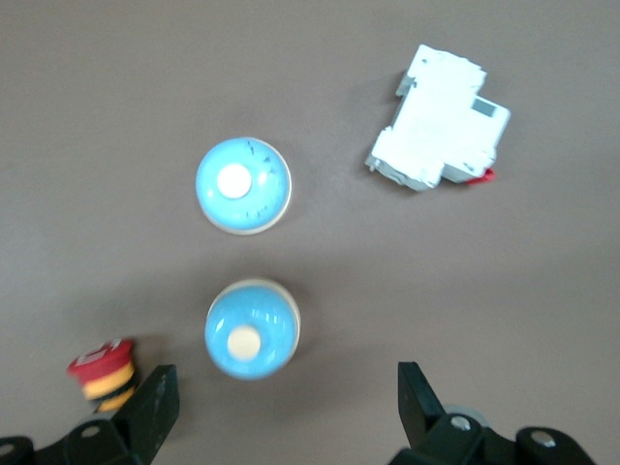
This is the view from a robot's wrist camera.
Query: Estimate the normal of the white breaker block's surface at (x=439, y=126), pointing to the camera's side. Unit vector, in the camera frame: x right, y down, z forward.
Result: x=-0.02, y=0.03, z=-1.00
